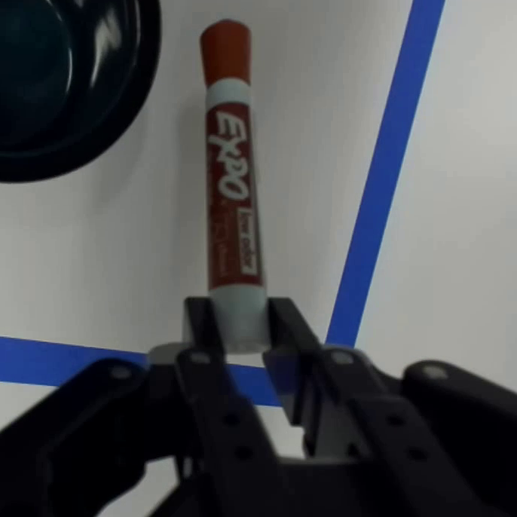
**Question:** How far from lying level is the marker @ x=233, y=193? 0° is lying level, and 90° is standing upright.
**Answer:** 32°.

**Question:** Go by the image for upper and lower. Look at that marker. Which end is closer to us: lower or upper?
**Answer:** Lower.

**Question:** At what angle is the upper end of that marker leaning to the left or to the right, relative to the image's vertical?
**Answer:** Left by 2°.

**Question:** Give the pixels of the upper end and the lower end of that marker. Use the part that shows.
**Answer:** x=226, y=19 and x=239, y=353

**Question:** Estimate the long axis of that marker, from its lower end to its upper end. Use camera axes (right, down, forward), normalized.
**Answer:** [-0.05, -0.91, 0.42]

